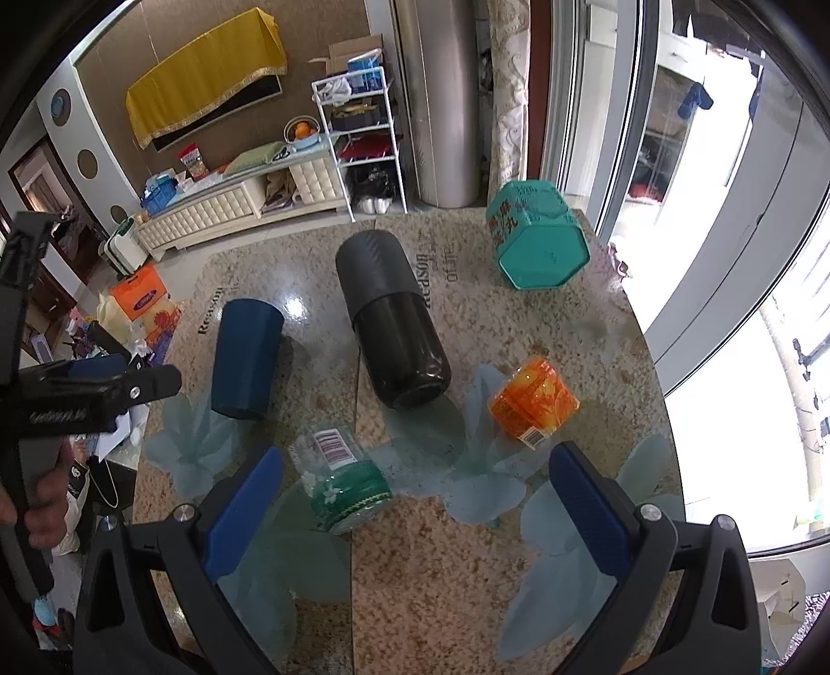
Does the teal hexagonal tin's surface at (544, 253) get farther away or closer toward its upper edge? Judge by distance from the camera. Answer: Closer
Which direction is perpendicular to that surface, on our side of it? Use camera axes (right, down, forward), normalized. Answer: (0.04, 0.83, -0.56)
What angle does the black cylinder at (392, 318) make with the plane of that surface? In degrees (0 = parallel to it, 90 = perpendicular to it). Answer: 73°
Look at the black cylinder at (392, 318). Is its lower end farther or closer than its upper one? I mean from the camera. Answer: Closer
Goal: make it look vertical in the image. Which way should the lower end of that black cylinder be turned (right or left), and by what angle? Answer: Turn it 18° left
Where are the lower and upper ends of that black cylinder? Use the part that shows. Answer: (422, 406) and (363, 230)
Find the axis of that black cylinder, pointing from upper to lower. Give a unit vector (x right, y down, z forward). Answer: (0.31, 0.86, -0.41)
